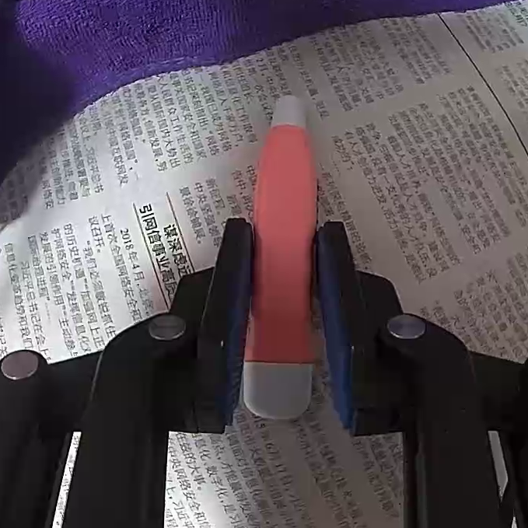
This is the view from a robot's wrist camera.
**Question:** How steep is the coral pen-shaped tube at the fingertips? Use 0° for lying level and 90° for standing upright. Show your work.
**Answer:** Ends: lower x=276, y=418; upper x=290, y=96
Axis, upper to lower (right, down, forward): (-0.06, 0.99, -0.16)
Up: (0.03, -0.20, -0.98)
Result: 2°

